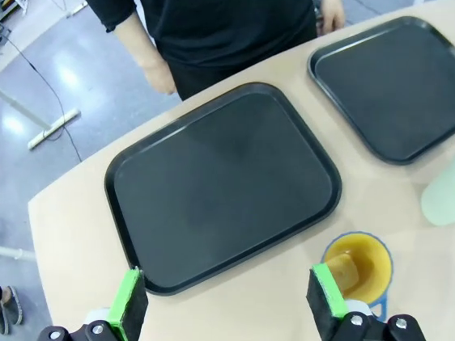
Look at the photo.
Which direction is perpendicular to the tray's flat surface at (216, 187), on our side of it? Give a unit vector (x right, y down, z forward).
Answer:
(-0.21, -0.37, -0.91)
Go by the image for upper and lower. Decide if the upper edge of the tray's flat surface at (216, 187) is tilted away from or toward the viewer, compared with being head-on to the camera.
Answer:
away
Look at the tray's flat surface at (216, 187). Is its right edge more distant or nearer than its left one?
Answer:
nearer
